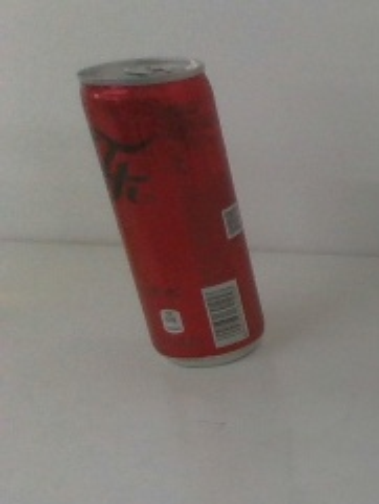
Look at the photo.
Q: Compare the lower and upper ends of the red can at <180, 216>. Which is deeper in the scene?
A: lower
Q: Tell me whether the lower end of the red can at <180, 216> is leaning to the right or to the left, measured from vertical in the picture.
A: right
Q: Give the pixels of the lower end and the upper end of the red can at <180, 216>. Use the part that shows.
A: <221, 362> and <137, 58>
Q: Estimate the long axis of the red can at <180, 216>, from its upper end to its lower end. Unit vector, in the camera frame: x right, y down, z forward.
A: [0.20, 0.92, 0.34]
